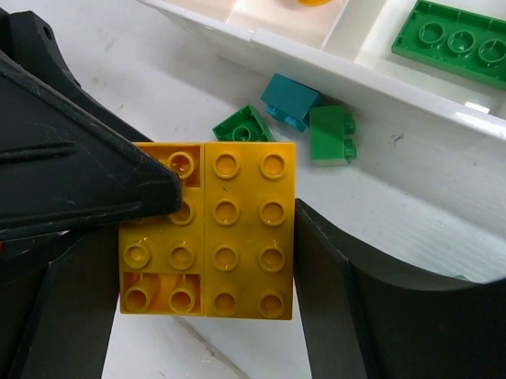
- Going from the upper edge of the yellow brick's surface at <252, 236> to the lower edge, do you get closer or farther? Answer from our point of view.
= Farther
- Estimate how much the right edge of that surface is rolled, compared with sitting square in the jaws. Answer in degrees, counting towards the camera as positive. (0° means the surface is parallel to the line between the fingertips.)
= 1
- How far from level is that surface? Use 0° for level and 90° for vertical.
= 26°
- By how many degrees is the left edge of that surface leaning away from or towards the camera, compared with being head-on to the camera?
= Towards by 4°
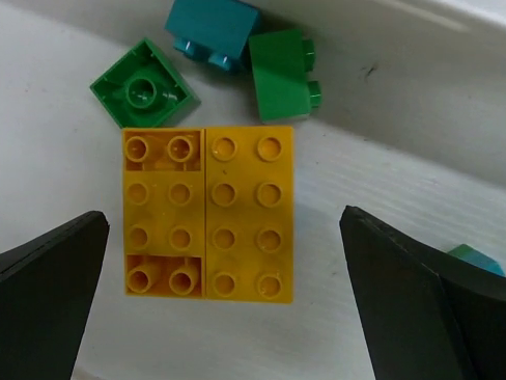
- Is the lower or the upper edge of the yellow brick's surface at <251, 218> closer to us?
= Upper
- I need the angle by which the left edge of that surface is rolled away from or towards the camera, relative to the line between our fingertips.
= Away by 7°
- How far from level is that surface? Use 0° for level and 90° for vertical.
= 1°
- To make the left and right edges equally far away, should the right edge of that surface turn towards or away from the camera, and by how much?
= Turn it away from the camera by 5°
